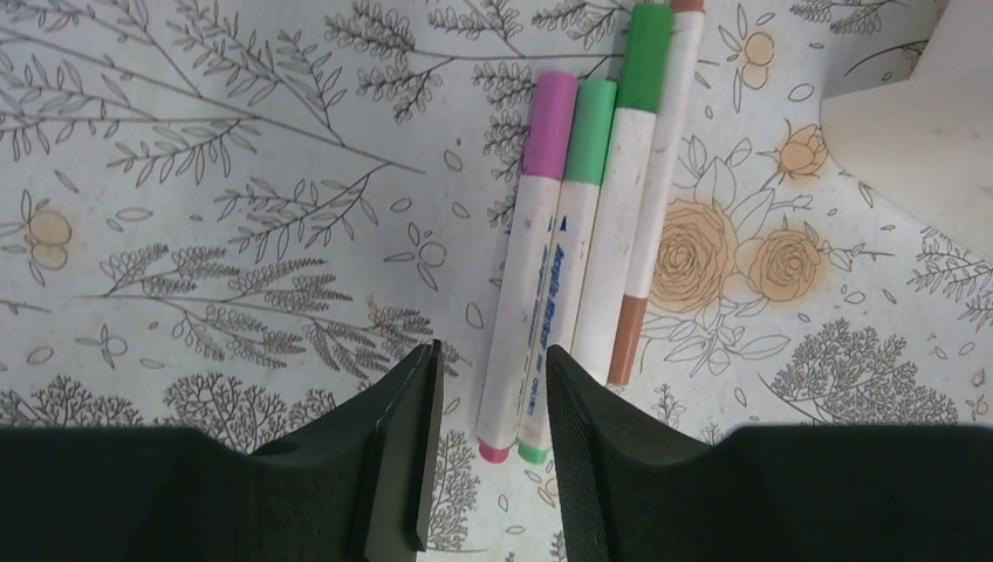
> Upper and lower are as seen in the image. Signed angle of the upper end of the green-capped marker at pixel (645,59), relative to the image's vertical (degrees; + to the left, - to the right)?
-10
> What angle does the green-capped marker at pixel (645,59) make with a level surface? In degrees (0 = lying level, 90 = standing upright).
1 degree
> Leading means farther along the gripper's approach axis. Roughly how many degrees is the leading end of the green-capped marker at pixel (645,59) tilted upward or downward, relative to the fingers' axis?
up by 49 degrees
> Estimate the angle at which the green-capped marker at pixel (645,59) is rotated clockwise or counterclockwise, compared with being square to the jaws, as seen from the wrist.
CW by 11 degrees
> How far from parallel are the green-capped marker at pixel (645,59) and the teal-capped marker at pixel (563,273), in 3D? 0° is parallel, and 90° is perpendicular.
3 degrees
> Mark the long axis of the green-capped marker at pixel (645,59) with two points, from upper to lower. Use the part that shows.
(655,4) and (636,110)
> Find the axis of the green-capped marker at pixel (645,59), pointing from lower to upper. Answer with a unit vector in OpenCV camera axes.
[0.15, -0.98, -0.14]
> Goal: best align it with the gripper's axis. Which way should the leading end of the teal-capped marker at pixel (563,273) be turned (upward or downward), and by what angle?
turn it down by 51 degrees
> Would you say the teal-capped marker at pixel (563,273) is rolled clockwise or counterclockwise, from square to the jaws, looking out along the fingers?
CW
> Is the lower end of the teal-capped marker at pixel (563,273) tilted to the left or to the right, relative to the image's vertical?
left
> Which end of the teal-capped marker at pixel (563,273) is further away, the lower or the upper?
lower
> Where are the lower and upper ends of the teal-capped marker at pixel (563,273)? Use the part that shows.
(522,460) and (605,79)
